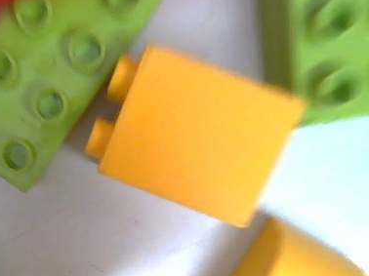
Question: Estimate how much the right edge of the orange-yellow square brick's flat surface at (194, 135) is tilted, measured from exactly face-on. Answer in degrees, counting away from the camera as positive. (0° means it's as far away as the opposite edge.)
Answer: 15

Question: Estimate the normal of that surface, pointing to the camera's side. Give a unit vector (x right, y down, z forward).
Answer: x=0.23, y=0.01, z=-0.97

